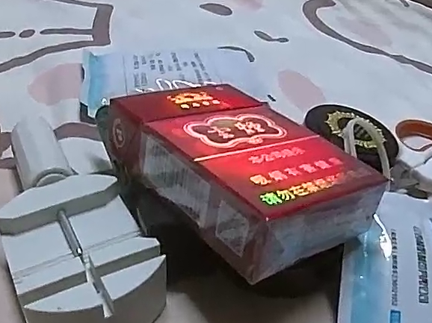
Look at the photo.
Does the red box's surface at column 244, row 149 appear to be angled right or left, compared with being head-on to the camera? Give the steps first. Normal (right, down, forward): [0.14, -0.87, -0.47]
Result: right
